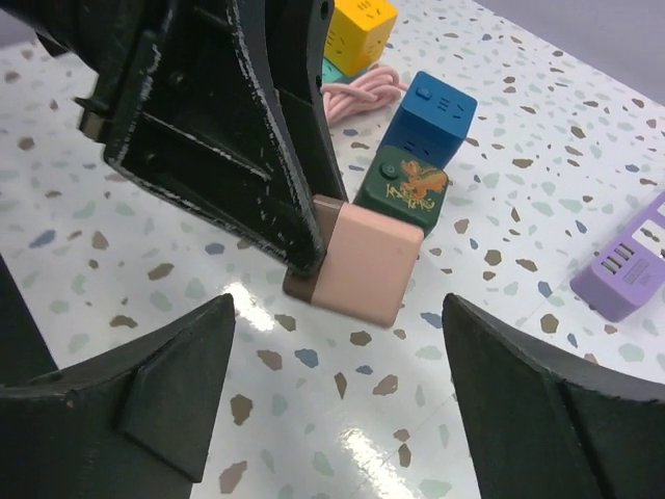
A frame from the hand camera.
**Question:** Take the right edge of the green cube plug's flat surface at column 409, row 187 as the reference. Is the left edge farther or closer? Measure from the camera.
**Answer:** closer

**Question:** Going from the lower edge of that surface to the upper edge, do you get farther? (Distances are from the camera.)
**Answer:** yes

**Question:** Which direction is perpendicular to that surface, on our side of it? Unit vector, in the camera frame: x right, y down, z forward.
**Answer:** (0.23, -0.49, -0.84)

